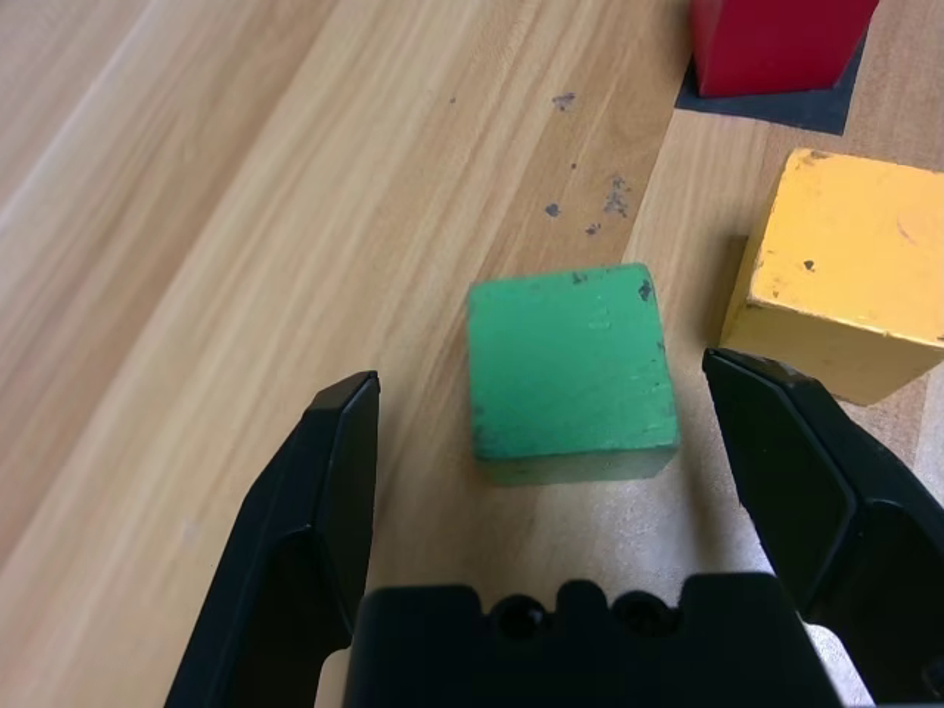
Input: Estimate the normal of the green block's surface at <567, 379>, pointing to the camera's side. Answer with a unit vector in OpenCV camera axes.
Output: (-0.18, -0.28, -0.94)
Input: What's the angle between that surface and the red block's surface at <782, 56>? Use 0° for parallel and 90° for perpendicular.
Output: 88°
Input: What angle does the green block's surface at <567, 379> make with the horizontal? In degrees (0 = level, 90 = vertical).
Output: 5°
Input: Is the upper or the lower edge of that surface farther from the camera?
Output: the upper edge
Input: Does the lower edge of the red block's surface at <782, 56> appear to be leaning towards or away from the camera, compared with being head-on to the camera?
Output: away
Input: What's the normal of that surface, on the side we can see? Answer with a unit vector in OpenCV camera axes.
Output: (-0.09, 0.95, -0.31)
